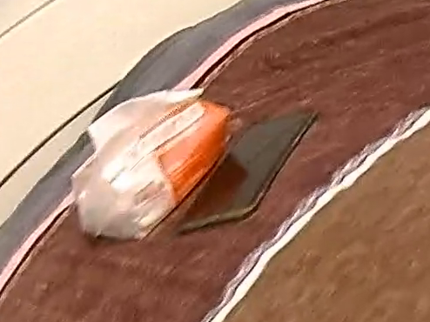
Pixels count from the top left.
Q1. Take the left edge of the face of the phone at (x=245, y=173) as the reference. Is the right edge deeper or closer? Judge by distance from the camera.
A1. closer

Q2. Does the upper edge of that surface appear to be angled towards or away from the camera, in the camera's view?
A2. away from the camera

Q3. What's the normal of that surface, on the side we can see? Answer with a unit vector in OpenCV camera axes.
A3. x=-0.39, y=-0.83, z=-0.41

